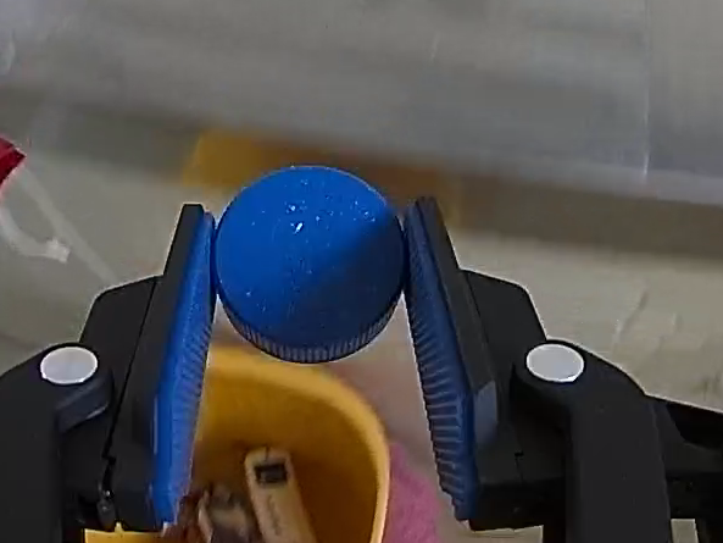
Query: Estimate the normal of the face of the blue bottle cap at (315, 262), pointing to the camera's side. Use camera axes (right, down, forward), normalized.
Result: (0.09, -0.21, -0.97)
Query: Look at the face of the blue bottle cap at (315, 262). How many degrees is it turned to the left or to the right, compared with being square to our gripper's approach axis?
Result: Right by 3 degrees.
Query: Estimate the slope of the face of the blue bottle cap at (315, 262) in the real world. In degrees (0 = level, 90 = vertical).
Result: 14 degrees.
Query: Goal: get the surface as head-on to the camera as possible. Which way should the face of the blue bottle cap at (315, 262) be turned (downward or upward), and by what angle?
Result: Turn it down by 13 degrees.
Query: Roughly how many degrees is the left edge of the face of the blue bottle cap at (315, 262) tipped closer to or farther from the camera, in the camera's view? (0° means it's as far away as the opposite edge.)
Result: Closer by 2 degrees.
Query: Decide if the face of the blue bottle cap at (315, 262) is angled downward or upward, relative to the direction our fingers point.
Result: Up.
